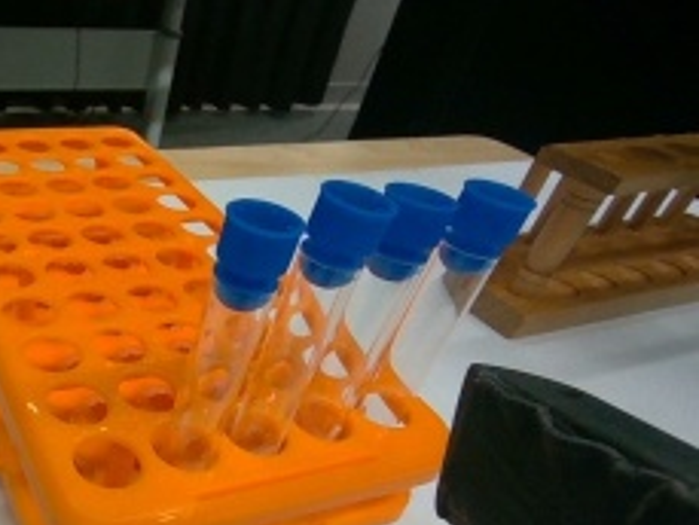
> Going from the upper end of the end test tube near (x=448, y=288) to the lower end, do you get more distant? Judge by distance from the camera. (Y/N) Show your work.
Ends: lower (x=393, y=381); upper (x=510, y=187)
Axis, upper to lower (right, down, forward): x=-0.32, y=0.80, z=0.50
Result: Y
